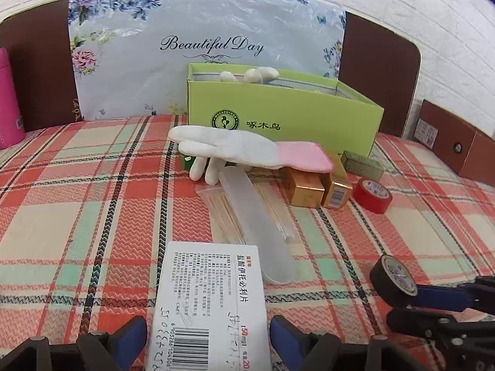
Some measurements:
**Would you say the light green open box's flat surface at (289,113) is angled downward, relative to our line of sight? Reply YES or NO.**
YES

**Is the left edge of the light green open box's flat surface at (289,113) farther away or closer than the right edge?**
closer

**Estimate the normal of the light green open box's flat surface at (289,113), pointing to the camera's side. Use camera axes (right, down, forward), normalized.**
[0.14, 0.58, -0.80]

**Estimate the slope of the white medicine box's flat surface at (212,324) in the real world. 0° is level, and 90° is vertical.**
3 degrees

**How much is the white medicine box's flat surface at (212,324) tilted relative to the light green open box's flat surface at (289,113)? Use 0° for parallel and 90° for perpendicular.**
90 degrees

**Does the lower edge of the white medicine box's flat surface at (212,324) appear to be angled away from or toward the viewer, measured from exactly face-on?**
toward

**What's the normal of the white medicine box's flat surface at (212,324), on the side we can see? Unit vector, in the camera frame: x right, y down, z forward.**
[0.12, -0.81, -0.57]

